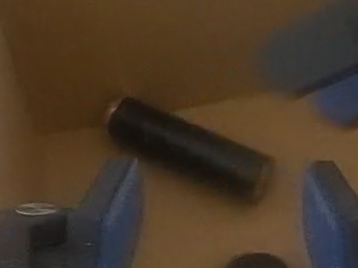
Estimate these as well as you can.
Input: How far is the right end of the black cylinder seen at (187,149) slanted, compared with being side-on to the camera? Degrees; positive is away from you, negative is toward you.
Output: -19
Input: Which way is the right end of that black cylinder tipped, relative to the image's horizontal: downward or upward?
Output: Down.
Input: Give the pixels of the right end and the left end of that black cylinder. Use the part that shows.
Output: (267,183) and (107,114)
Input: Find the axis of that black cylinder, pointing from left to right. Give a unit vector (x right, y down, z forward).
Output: [0.86, 0.37, -0.35]
